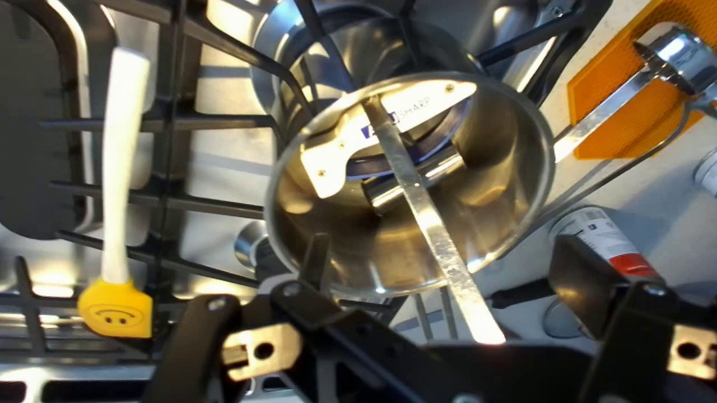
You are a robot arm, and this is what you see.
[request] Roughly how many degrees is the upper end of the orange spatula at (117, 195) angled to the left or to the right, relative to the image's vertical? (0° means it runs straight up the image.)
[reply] 3° right
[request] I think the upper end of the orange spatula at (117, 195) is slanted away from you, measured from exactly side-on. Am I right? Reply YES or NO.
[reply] NO
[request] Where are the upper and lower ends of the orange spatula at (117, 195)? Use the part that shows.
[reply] (124, 48) and (110, 343)
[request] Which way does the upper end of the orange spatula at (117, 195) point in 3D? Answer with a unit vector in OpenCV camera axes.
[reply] x=0.36, y=-0.75, z=-0.55
